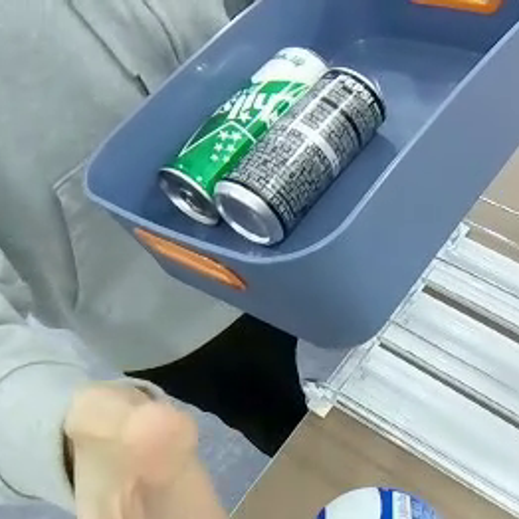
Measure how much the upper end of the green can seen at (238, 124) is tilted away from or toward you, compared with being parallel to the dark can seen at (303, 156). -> toward me by 6 degrees
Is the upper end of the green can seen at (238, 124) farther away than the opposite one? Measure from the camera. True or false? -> true
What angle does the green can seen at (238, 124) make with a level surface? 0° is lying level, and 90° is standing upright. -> 2 degrees
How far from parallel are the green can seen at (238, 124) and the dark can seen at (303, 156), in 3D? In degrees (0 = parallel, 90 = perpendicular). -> 6 degrees
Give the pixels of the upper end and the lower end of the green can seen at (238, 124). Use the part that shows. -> (311, 50) and (169, 201)
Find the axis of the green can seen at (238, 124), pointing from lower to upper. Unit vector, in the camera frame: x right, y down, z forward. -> (0.61, -0.76, 0.25)
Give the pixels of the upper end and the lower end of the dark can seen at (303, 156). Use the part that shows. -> (373, 83) and (235, 230)
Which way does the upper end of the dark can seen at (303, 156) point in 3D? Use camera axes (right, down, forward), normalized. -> (0.60, -0.72, 0.35)
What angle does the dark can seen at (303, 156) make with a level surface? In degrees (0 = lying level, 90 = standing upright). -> 3 degrees
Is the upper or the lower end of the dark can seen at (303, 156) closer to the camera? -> the lower end
